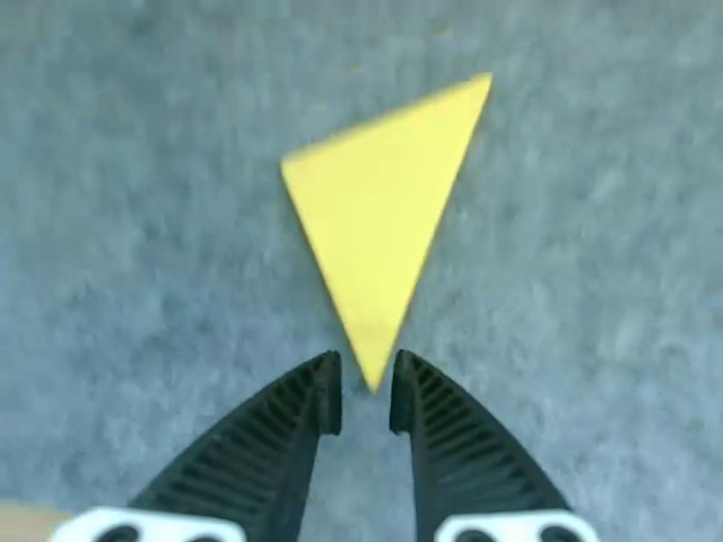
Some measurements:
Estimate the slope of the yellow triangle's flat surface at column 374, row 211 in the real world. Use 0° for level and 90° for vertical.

2 degrees

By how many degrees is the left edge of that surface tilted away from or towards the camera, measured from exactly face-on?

Away by 4 degrees

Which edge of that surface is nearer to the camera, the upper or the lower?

Lower

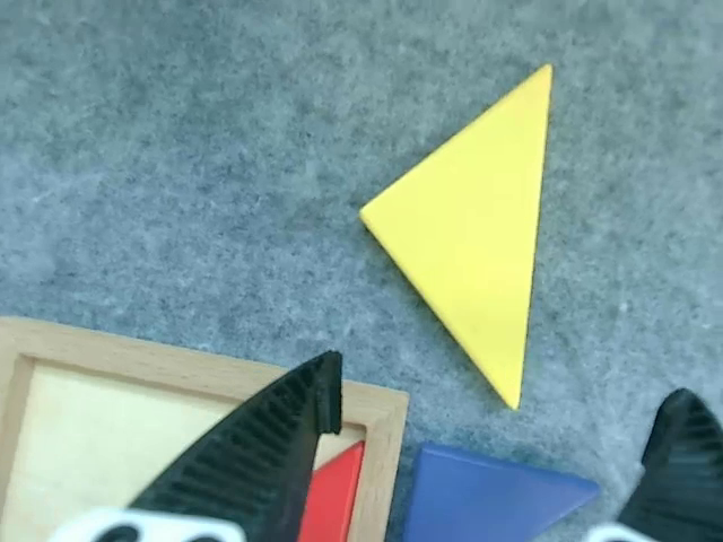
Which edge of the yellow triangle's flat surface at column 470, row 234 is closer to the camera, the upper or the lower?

Lower

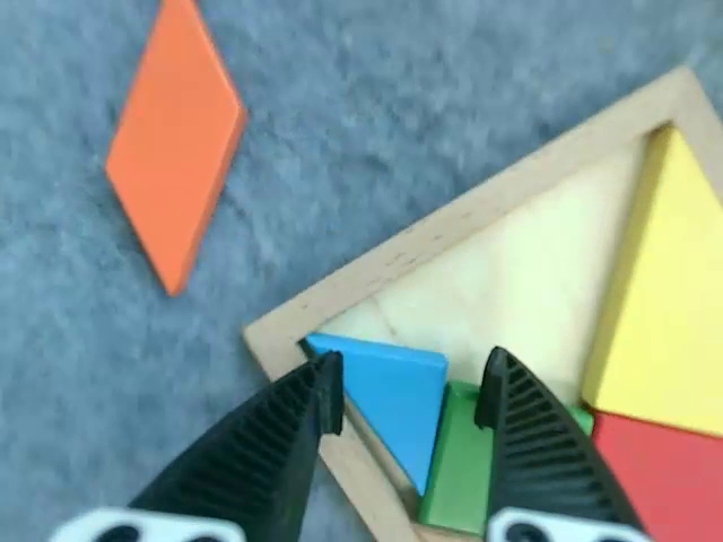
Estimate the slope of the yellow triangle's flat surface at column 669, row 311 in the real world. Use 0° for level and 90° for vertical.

0 degrees

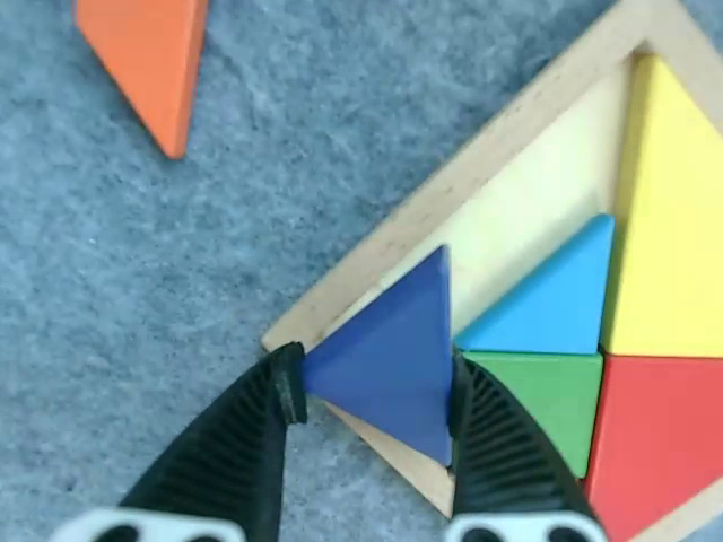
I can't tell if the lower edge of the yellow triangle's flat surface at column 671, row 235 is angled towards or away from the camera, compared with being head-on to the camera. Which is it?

Away

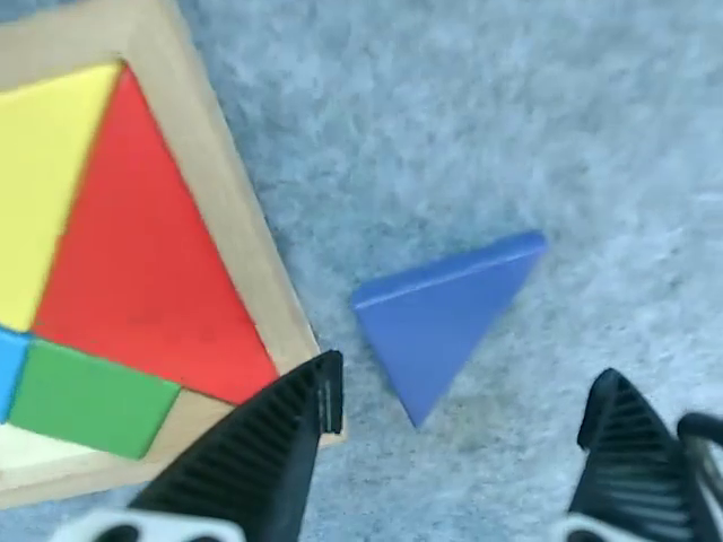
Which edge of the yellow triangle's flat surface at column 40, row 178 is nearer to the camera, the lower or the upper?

Upper

